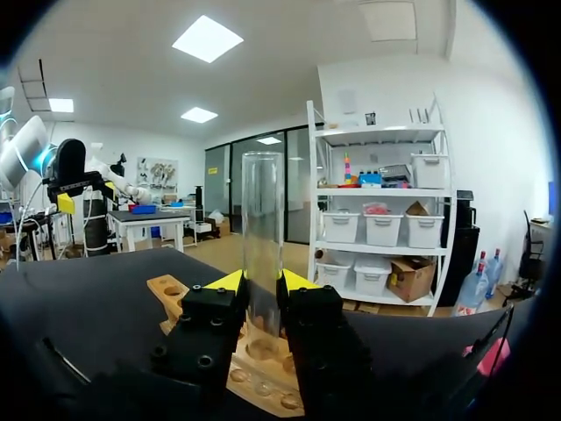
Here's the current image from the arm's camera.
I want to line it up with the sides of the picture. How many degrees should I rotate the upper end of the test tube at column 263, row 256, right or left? Turn it 1° left.
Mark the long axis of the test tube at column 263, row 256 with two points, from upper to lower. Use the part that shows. column 266, row 152 and column 261, row 359
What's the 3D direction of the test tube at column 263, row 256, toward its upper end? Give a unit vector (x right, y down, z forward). [0.03, -1.00, -0.04]
